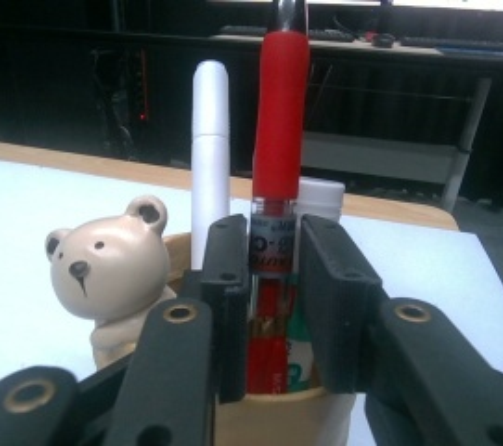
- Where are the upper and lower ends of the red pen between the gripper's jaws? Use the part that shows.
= (288, 0) and (265, 394)
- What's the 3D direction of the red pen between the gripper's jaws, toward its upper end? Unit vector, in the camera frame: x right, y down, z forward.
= x=0.05, y=-1.00, z=-0.08
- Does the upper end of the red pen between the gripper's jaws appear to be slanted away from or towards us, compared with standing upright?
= Away.
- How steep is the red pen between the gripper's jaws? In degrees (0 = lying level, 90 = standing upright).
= 67 degrees.
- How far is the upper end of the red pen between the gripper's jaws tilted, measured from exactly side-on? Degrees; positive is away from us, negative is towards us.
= -2
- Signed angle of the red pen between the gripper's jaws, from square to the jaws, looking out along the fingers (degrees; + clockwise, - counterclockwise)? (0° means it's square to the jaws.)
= 3
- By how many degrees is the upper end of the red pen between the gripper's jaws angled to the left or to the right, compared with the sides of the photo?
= 3 degrees right.
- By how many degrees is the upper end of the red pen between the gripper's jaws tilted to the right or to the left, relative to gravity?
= 3 degrees left.
